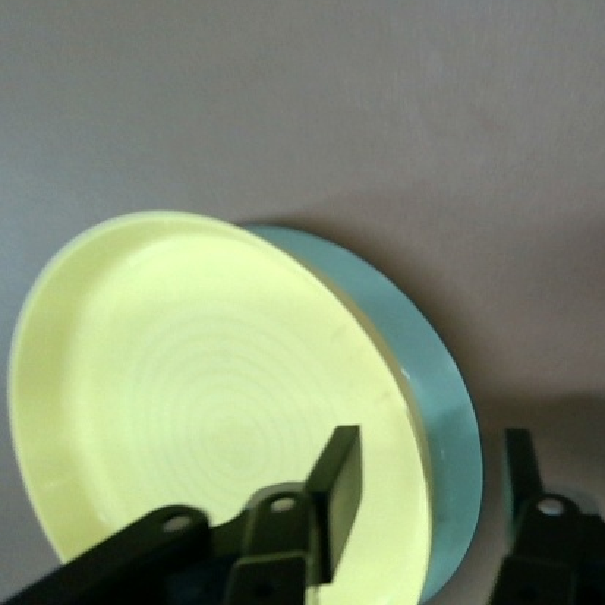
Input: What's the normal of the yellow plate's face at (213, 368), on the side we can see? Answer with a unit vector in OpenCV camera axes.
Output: [-0.56, 0.26, -0.79]
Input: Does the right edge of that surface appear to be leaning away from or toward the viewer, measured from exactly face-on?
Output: toward
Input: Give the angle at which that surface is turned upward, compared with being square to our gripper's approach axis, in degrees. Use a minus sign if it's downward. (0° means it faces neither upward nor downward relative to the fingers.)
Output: -4
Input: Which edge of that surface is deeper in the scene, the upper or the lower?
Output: lower
